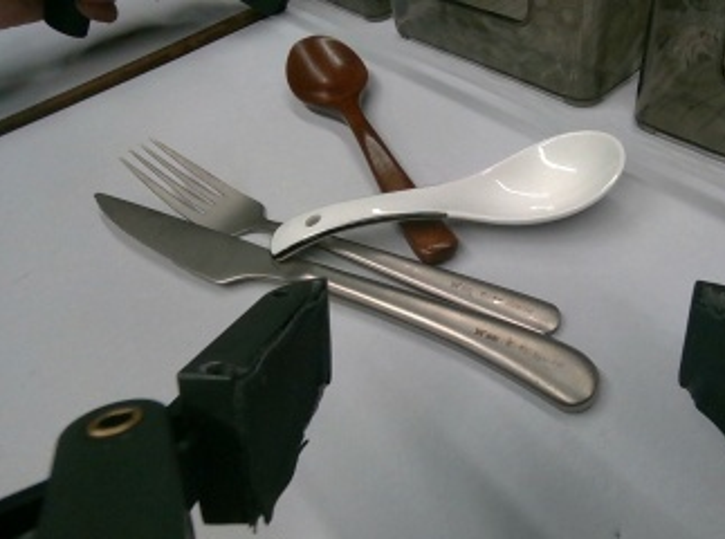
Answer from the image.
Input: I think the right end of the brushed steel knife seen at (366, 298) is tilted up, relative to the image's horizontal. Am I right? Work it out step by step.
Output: Ends: right (601, 373); left (90, 210)
Result: no
